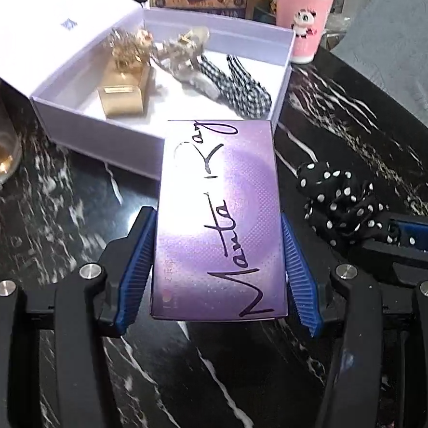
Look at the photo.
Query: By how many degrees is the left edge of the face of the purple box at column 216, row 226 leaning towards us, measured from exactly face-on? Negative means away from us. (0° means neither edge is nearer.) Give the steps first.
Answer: Normal (right, down, forward): (0.02, -0.32, -0.95)
Result: 2
